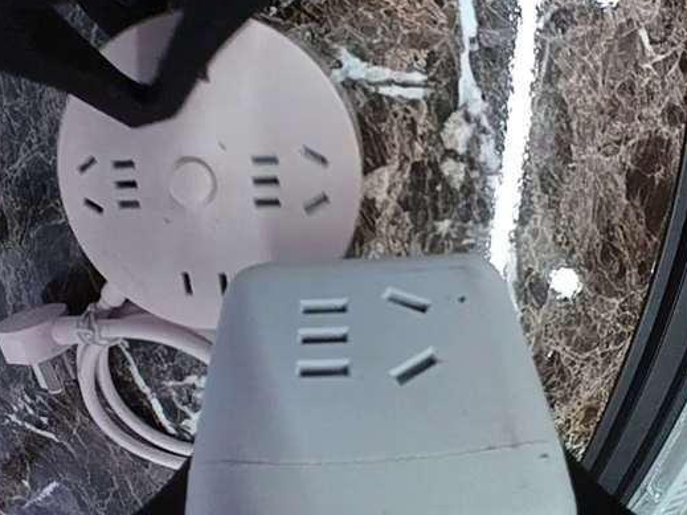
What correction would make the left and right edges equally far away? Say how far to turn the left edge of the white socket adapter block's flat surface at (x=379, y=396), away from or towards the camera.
0°

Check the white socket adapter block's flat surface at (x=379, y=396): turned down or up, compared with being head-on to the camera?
up

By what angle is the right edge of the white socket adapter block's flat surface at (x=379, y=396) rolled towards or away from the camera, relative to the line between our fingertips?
away by 1°

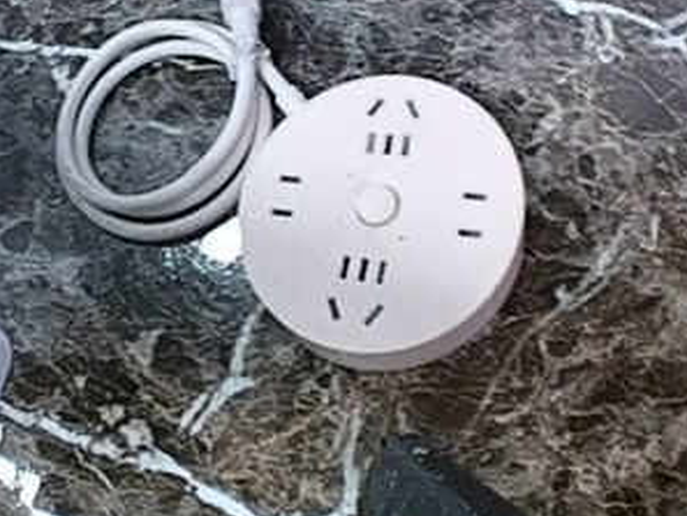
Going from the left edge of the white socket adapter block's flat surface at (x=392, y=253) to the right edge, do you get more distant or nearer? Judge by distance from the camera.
nearer

